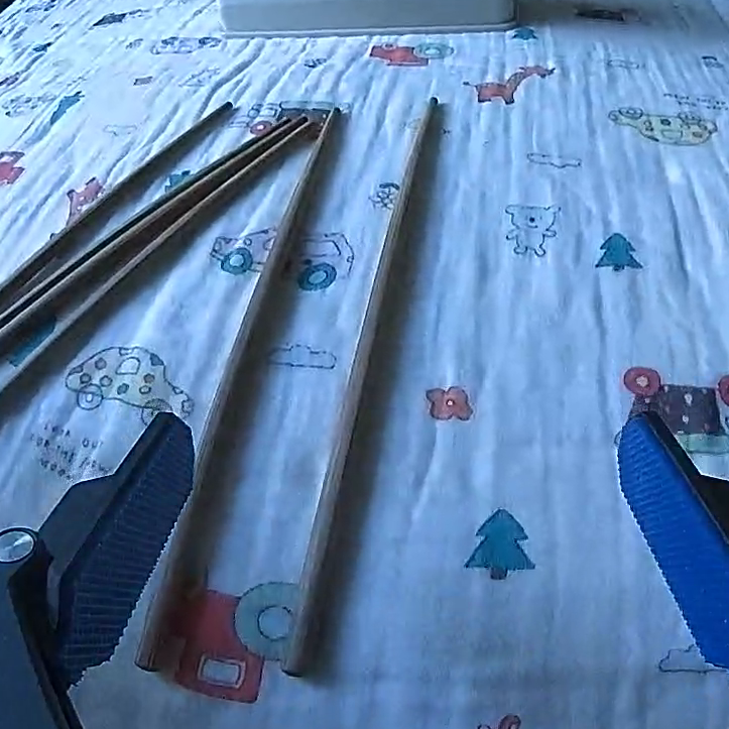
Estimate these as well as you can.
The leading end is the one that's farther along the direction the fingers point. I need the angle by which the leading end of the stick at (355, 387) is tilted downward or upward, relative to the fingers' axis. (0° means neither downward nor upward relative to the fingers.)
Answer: Up by 30°
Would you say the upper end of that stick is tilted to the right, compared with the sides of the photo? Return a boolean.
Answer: True
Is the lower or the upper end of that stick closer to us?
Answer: Lower
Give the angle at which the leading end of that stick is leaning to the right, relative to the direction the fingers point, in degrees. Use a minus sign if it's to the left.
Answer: 11
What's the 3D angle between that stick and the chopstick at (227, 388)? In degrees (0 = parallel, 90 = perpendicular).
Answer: 2°
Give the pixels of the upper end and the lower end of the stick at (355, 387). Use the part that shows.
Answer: (427, 96) and (286, 674)
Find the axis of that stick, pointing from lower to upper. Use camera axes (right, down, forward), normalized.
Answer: [0.19, -0.81, 0.55]
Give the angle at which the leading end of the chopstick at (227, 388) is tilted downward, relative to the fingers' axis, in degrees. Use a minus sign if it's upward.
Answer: -32
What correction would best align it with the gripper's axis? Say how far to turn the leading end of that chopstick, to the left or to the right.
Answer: Turn it left by 10°
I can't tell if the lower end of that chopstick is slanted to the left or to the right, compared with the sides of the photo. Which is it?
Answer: Left
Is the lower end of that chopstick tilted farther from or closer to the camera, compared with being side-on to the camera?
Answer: Closer
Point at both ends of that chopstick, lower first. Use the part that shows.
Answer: (141, 668) and (334, 109)
